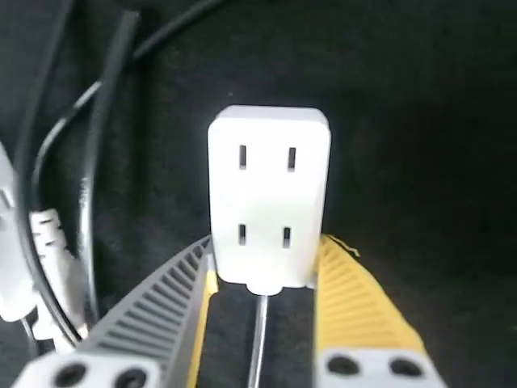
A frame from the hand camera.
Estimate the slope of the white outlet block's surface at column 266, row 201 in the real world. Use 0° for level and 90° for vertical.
5°
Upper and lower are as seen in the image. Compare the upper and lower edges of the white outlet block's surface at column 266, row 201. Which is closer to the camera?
Upper
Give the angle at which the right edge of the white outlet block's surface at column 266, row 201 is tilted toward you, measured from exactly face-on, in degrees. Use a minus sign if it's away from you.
5
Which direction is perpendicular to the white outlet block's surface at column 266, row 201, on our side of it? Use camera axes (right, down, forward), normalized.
[-0.10, 0.46, -0.88]
